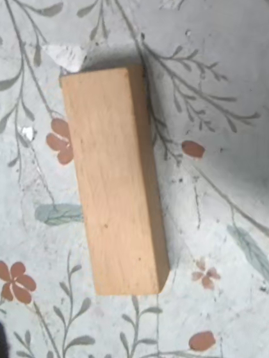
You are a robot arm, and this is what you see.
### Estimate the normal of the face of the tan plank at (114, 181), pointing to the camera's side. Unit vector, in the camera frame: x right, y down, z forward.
x=-0.32, y=0.32, z=-0.89

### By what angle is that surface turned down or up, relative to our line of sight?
20° down.

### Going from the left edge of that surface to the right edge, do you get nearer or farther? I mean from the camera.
Nearer.

